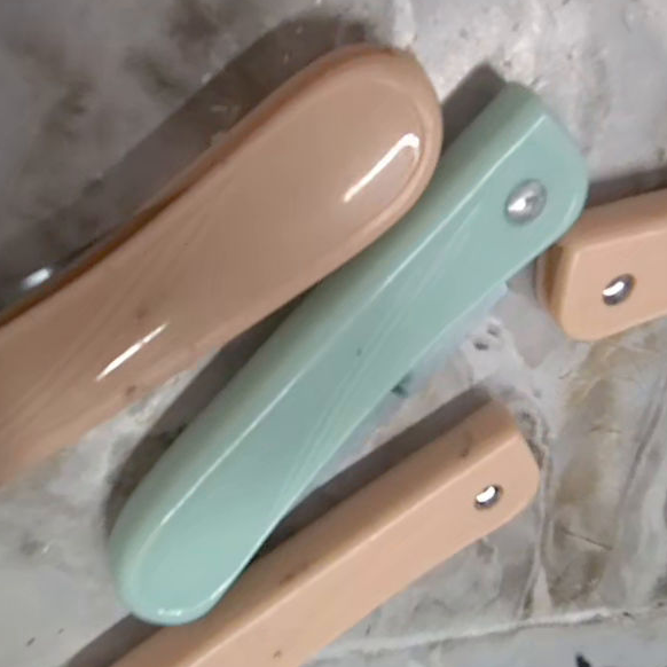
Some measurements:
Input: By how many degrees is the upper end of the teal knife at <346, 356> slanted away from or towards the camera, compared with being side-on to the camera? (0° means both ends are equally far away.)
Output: 14 degrees towards
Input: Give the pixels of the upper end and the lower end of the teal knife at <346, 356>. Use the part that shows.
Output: <565, 125> and <120, 597>
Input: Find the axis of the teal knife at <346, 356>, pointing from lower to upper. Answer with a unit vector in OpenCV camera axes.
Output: x=0.69, y=-0.69, z=-0.19
